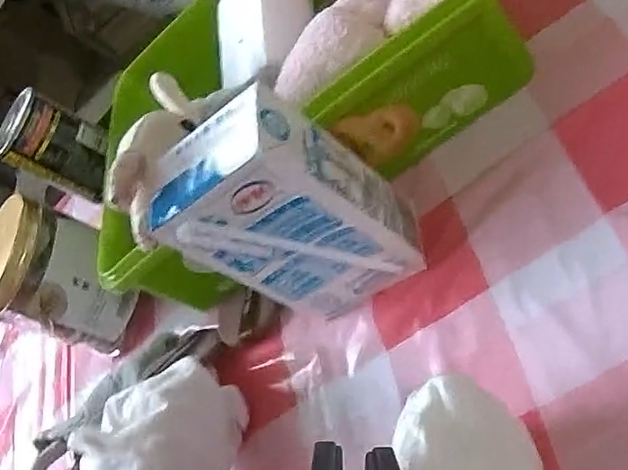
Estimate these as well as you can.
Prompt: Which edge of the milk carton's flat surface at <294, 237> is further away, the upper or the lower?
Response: Lower

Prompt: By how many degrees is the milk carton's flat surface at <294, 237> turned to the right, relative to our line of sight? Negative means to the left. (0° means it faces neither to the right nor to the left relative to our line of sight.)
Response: 8

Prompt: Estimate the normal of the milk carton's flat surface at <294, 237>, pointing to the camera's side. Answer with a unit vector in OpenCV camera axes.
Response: (0.10, 0.77, -0.64)

